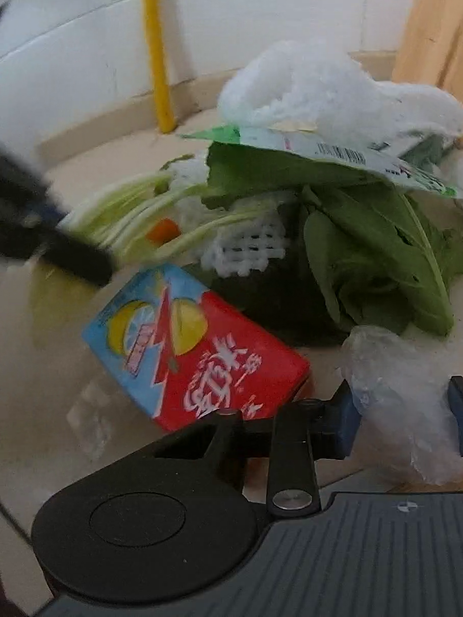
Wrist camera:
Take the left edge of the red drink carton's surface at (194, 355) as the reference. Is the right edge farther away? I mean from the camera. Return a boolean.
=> False
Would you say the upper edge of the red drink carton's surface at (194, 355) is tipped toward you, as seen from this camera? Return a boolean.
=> False
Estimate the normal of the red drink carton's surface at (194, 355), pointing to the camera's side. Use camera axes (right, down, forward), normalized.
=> (-0.24, -0.48, -0.85)
